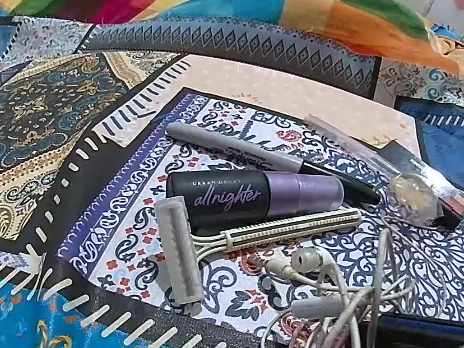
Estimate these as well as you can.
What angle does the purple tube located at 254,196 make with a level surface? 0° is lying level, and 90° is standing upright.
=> 8°
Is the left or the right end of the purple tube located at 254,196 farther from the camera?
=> the right end
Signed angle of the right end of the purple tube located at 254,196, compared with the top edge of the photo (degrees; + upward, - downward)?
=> 1
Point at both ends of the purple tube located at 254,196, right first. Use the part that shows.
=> 343,196 and 166,201
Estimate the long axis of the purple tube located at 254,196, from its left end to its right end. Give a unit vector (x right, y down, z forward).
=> x=0.92, y=0.01, z=0.39
